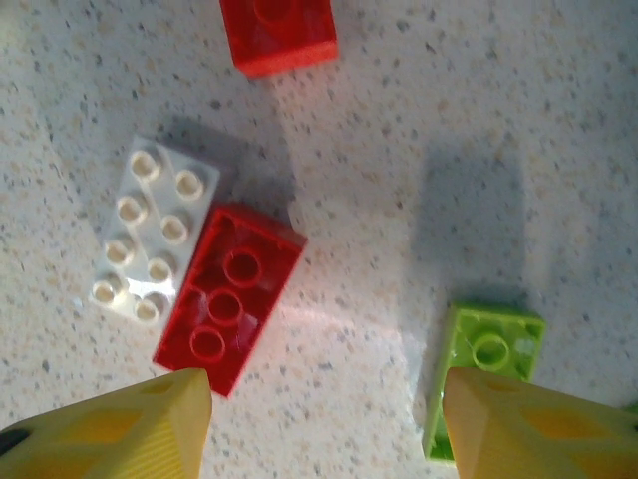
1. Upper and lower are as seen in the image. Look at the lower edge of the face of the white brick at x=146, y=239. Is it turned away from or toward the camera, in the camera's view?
away from the camera
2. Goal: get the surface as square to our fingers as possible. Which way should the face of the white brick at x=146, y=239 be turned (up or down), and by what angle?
turn it 14° down
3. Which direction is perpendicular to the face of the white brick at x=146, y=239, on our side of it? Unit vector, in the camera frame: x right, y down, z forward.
x=-0.07, y=0.21, z=-0.98
